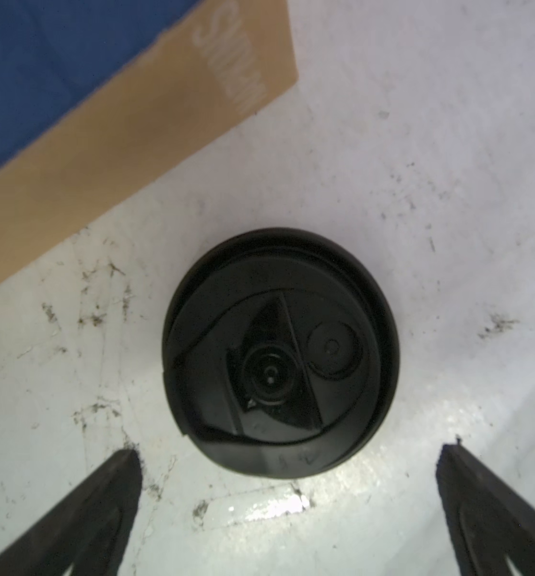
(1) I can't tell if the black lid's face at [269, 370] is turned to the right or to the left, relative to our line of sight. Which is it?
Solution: Left
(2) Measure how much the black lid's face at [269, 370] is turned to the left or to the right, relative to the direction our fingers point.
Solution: 7° left
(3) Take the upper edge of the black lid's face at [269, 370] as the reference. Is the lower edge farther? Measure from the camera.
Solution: Yes
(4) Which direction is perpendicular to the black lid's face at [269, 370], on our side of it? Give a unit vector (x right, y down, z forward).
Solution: x=-0.15, y=0.09, z=-0.98
